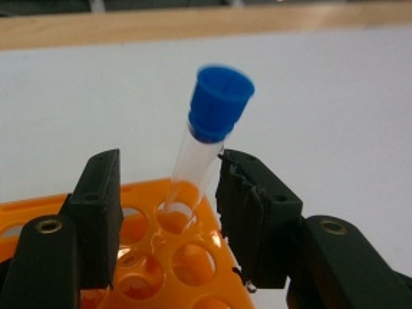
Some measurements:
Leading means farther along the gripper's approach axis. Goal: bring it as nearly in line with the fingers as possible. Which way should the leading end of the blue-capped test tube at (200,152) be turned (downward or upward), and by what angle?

Turn it 55° up

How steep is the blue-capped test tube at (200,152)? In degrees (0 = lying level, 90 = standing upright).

89°

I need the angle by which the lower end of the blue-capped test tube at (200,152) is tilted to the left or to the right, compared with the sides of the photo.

20° left

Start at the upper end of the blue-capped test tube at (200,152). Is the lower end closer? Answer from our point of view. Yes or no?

No

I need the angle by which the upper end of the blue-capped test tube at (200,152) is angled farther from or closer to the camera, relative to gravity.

0°

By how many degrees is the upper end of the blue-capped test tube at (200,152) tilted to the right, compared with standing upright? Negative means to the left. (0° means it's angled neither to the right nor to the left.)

0

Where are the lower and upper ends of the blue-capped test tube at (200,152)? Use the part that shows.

(172,231) and (230,68)

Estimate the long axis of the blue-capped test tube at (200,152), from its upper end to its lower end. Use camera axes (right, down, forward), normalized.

(-0.24, 0.64, 0.73)

